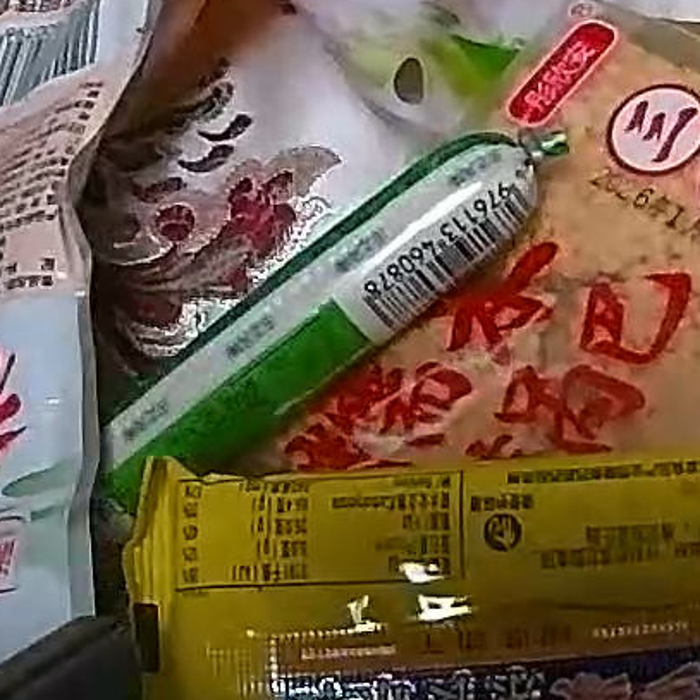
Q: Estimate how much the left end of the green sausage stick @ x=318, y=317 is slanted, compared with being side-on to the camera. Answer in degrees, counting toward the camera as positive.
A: -9
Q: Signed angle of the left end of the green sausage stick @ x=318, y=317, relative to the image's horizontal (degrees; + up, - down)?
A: -38
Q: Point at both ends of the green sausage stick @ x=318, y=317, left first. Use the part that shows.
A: x=100, y=491 and x=540, y=145
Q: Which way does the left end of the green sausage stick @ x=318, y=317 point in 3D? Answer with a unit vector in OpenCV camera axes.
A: (-0.78, 0.61, 0.15)
